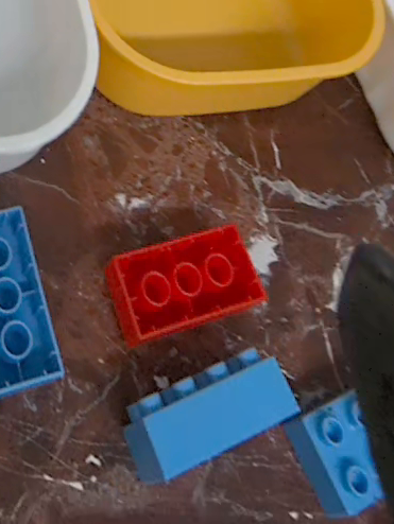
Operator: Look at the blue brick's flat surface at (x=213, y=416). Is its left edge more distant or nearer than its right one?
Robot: Nearer.
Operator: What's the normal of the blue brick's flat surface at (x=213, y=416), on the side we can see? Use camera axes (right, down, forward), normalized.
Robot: x=0.36, y=-0.26, z=-0.90
